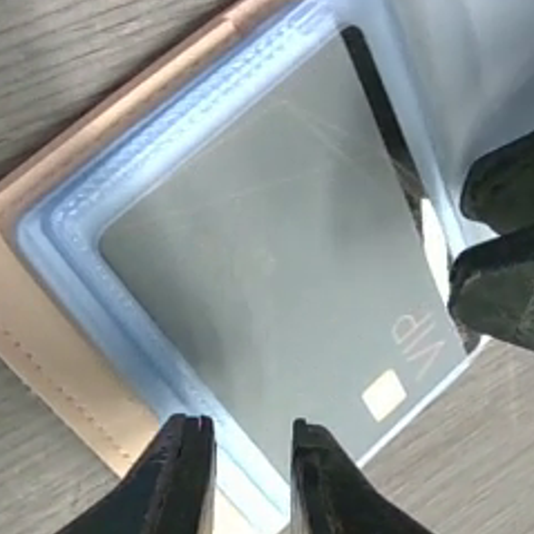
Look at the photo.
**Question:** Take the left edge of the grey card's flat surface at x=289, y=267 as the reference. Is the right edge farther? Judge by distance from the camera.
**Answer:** Yes

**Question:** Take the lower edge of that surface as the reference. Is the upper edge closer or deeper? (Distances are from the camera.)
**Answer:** Closer

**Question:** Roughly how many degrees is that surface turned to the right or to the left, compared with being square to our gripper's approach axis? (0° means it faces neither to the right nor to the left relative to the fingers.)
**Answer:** 33 degrees to the right

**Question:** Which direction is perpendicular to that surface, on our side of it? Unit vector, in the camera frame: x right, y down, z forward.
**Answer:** (0.53, 0.39, -0.76)

